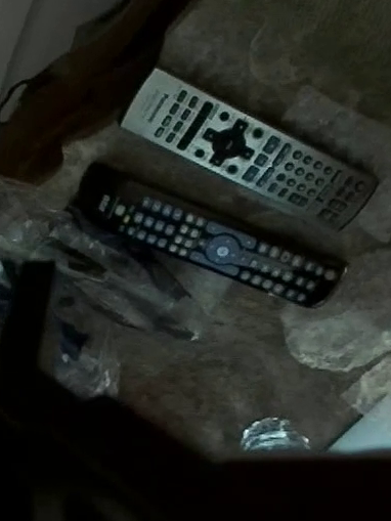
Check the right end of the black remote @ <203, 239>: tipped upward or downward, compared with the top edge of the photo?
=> down
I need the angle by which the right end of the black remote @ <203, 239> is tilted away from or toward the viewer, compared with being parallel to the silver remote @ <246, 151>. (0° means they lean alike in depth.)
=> toward by 6 degrees
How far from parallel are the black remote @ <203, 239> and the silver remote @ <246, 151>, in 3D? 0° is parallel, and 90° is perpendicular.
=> 6 degrees
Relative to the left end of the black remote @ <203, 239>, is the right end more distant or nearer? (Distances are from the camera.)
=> more distant
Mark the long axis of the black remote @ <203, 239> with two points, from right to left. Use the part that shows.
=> <333, 293> and <79, 187>
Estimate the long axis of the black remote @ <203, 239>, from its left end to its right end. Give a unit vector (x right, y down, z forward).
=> [0.88, 0.36, 0.31]
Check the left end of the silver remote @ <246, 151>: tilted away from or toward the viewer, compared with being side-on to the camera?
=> toward
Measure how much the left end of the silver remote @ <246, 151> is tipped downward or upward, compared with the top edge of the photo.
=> up by 28 degrees
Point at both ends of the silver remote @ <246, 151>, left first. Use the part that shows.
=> <135, 93> and <362, 212>
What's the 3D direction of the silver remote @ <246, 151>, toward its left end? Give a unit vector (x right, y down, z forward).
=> [-0.83, -0.38, -0.41]
